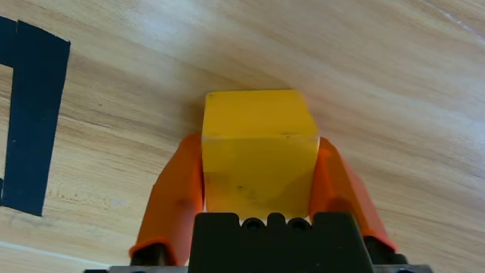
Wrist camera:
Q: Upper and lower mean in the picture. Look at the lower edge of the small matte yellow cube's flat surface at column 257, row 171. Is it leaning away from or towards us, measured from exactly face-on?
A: Away from us.
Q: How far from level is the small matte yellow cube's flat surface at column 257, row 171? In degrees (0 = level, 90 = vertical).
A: 1°.
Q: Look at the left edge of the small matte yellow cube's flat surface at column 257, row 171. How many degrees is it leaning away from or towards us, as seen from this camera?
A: Towards us by 6°.
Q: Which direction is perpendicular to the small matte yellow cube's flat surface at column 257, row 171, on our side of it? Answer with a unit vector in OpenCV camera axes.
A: x=0.05, y=0.50, z=-0.86
